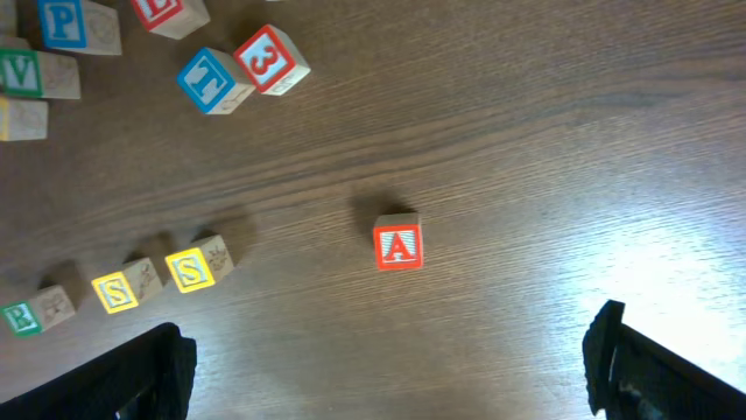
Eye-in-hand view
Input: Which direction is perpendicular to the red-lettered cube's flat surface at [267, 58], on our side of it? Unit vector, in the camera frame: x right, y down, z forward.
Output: (-0.13, 0.26, -0.96)
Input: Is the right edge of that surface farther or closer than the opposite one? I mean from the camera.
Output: Closer
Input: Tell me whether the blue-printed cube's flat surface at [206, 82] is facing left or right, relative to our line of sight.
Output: Left
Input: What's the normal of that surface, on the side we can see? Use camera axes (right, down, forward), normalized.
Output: (-0.14, 0.22, -0.96)
